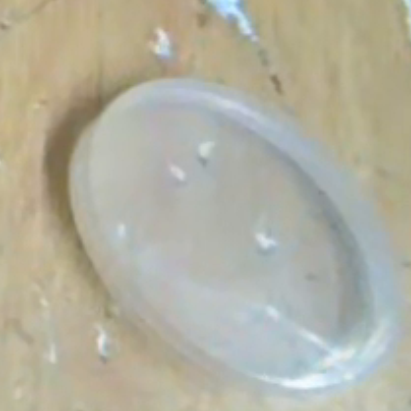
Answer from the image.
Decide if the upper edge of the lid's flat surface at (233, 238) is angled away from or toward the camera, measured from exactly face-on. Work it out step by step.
Normal (right, down, forward): x=0.35, y=-0.29, z=-0.89
Result: Away
